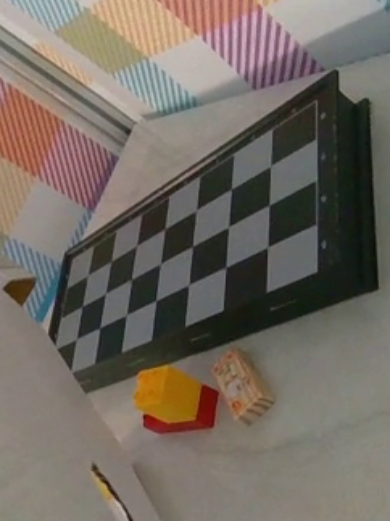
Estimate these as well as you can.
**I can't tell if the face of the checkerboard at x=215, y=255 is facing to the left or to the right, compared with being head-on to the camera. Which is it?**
To the left.

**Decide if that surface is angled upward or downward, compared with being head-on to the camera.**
Upward.

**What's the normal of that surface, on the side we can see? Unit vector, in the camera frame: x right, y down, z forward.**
[-0.69, -0.45, -0.56]

